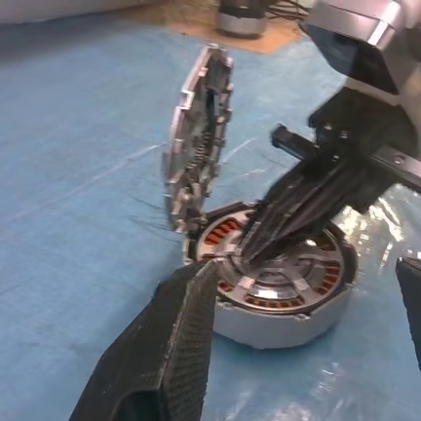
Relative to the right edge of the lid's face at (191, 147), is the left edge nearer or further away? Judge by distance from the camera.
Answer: nearer
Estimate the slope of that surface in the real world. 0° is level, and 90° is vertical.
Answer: 88 degrees
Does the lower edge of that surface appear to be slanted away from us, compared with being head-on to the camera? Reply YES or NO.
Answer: YES
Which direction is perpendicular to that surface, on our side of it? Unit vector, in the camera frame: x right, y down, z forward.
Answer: (0.94, 0.24, -0.23)
